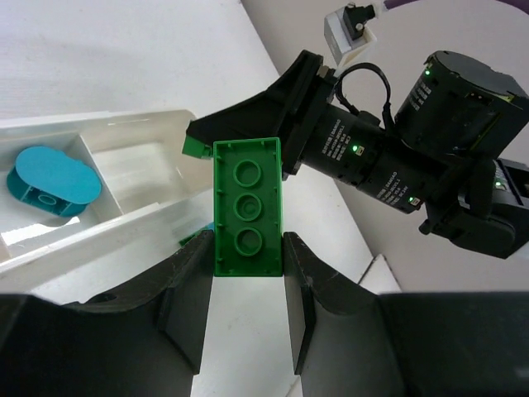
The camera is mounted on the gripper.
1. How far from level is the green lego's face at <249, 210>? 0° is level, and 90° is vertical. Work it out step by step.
Normal (right, down, forward): [-0.15, -0.16, -0.98]
Up: [0.72, -0.39, -0.58]
Result: 59°
